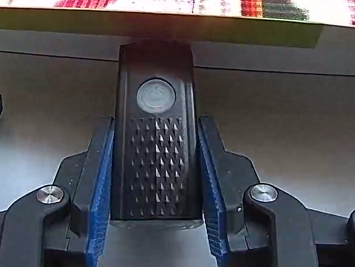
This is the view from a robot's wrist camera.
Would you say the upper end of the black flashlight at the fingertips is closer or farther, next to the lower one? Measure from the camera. farther
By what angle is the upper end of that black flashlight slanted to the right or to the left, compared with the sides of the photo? 0 degrees
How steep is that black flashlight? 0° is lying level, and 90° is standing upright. 0 degrees
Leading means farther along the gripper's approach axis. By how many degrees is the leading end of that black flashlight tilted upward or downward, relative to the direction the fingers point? 41 degrees up
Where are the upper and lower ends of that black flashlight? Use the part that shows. (156, 39) and (155, 222)
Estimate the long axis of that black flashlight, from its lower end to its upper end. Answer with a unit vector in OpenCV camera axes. [-0.03, -0.95, 0.32]
